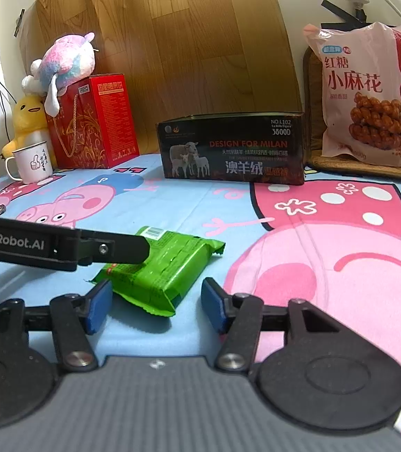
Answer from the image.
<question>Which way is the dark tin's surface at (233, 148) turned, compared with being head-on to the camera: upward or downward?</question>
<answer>Down</answer>
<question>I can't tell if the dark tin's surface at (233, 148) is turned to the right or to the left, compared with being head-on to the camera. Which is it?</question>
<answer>Left</answer>
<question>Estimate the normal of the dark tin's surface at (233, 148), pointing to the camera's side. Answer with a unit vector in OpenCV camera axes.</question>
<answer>[-0.41, 0.45, -0.79]</answer>
